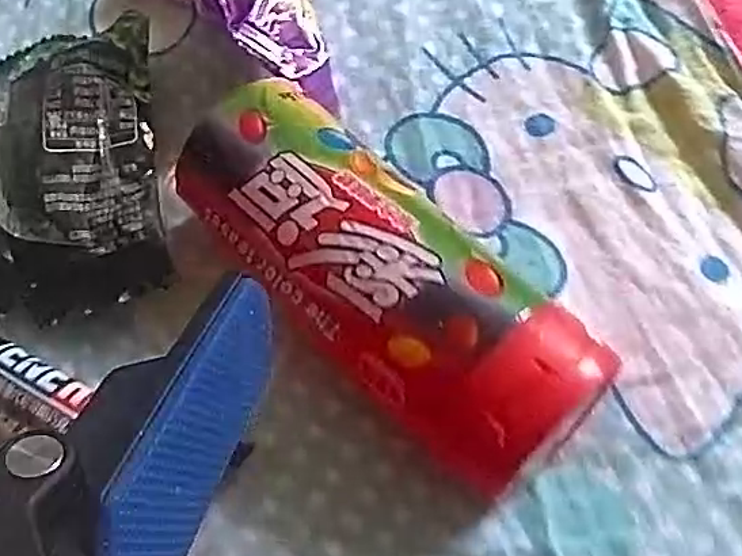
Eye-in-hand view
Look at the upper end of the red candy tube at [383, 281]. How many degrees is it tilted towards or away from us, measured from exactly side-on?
Away from us by 24°.
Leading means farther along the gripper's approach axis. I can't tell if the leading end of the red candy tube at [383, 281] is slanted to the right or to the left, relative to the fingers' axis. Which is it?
To the left.
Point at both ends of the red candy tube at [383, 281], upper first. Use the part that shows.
[219, 105] and [557, 446]
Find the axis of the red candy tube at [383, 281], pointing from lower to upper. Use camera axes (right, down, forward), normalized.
(-0.64, -0.66, 0.38)
